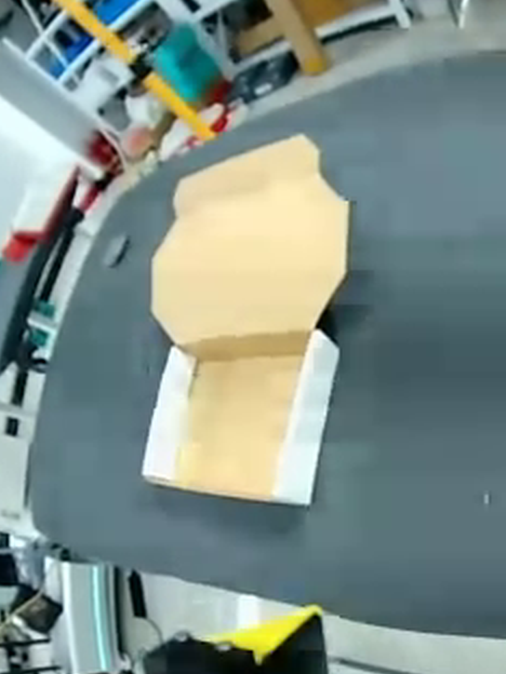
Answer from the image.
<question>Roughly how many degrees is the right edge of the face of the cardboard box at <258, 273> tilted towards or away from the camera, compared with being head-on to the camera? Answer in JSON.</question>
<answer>{"direction": "towards", "degrees": 41}</answer>
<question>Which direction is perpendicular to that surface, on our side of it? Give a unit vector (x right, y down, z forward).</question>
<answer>[-0.66, 0.05, -0.75]</answer>
